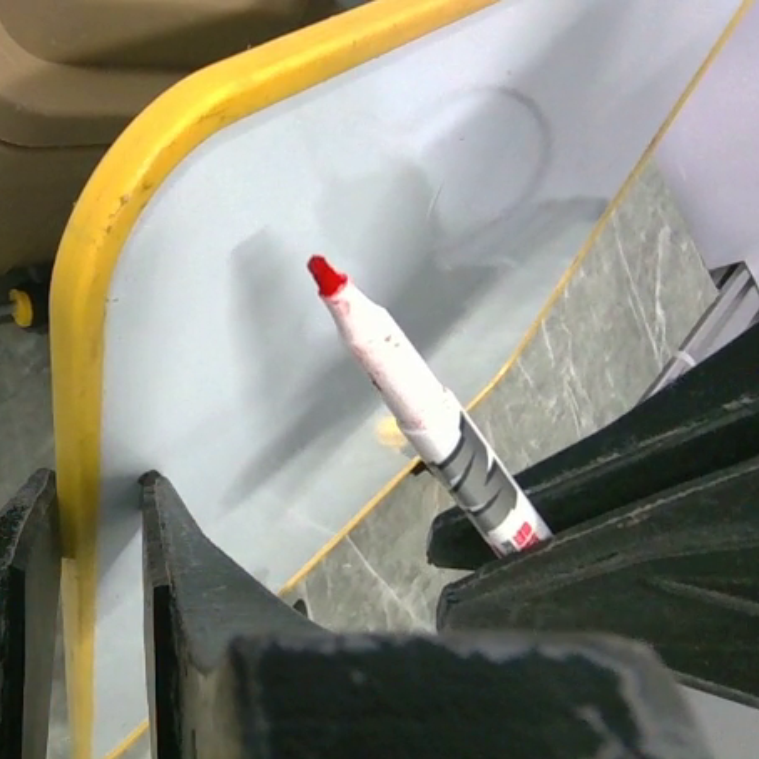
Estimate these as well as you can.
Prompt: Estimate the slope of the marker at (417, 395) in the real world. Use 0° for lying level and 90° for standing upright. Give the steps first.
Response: Ends: upper (315, 254); lower (528, 550)
Axis, lower to upper (right, down, forward): [-0.47, -0.65, -0.60]
Up: [0.72, -0.19, -0.67]
Result: 11 degrees

